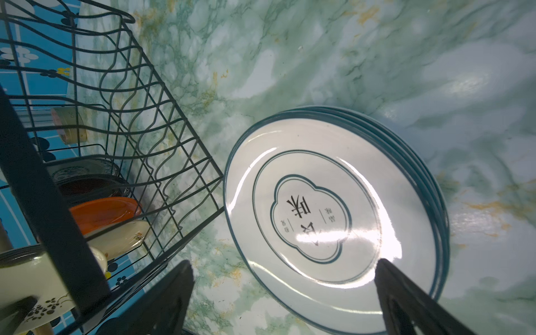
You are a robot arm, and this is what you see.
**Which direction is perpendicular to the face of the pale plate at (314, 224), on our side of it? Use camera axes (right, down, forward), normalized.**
[-0.59, 0.29, -0.76]

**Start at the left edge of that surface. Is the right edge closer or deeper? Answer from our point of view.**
closer

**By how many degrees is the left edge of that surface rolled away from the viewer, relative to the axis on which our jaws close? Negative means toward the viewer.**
32

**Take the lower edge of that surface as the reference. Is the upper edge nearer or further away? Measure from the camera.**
nearer

